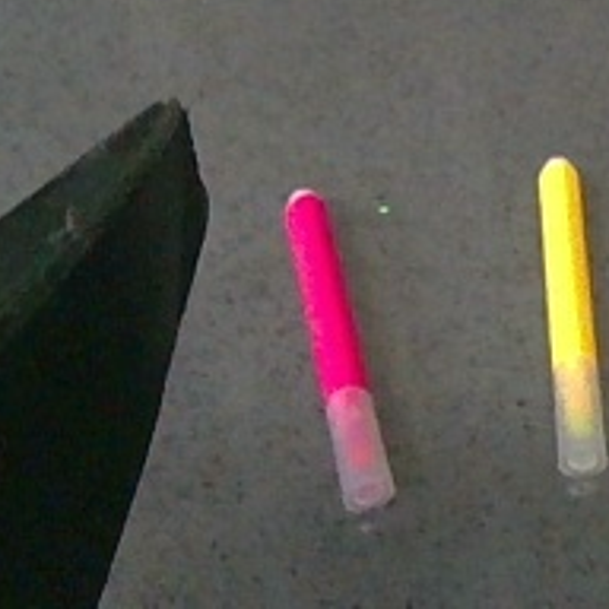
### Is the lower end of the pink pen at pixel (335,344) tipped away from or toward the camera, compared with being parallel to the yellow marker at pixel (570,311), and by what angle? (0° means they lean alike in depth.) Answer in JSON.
{"direction": "toward", "degrees": 6}

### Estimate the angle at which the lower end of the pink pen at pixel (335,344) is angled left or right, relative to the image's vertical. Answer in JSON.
{"direction": "right", "degrees": 12}

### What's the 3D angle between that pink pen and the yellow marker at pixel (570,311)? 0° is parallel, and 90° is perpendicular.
15 deg

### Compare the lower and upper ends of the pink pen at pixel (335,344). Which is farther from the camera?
the upper end

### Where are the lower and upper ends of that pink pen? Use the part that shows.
(371,509) and (301,190)

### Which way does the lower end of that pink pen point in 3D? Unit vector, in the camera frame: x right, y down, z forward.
[0.18, 0.75, -0.64]

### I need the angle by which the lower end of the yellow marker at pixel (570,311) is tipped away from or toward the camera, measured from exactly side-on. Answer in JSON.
{"direction": "toward", "degrees": 32}

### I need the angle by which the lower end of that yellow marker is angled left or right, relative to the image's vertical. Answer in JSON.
{"direction": "right", "degrees": 5}

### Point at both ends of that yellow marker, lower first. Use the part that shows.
(584,475) and (556,159)

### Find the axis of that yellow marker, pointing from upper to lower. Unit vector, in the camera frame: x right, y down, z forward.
[-0.05, 0.84, -0.54]

